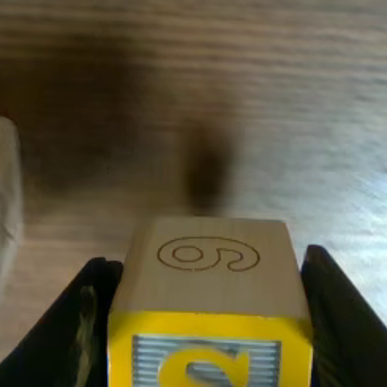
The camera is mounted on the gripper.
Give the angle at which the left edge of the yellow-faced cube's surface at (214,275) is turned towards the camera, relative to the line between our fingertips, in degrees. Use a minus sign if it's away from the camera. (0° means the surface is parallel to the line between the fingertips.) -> 2
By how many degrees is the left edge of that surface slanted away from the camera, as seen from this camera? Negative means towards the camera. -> -6
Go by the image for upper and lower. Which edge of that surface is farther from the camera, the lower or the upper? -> upper
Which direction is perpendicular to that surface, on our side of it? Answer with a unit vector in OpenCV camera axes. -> (0.04, -0.89, -0.45)
